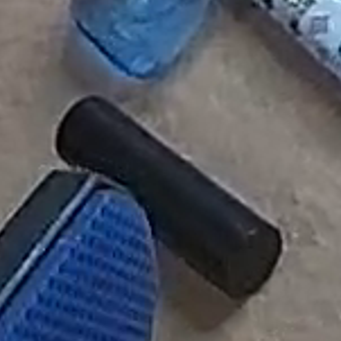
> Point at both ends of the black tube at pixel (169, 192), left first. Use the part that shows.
(71, 105) and (270, 275)
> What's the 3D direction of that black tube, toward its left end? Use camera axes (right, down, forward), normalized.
[-0.66, -0.55, 0.51]
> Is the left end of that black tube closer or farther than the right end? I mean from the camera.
farther
